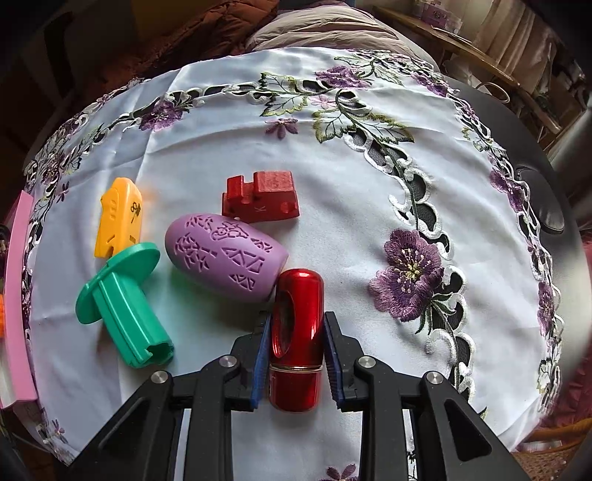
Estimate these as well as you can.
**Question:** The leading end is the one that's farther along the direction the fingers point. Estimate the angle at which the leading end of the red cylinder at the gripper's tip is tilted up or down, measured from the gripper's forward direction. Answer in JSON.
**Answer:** {"direction": "up", "degrees": 56}

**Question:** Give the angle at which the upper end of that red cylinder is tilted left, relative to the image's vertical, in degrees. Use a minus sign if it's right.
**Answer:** -4

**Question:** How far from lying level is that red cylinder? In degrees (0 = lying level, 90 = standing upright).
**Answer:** 1°.

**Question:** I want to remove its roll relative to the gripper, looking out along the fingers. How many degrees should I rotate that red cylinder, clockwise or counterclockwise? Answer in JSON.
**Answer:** {"turn": "counterclockwise", "degrees": 5}

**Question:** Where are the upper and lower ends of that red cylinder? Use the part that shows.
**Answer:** <301, 268> and <291, 411>

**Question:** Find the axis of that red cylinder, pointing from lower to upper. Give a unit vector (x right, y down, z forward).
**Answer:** (0.07, -0.92, 0.40)

